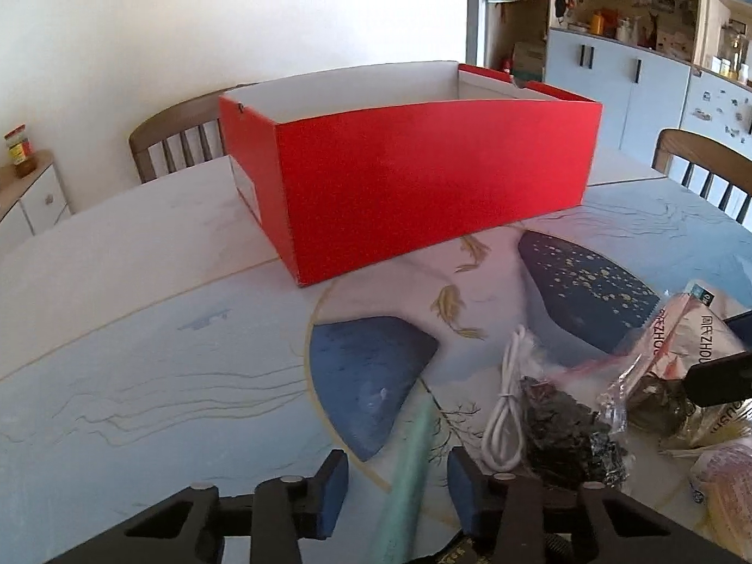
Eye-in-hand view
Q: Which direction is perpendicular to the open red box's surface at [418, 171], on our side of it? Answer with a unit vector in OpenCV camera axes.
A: x=0.46, y=0.56, z=-0.69
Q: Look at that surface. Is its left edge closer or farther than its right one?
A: Closer
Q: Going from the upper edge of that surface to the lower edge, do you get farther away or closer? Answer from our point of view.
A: Farther away
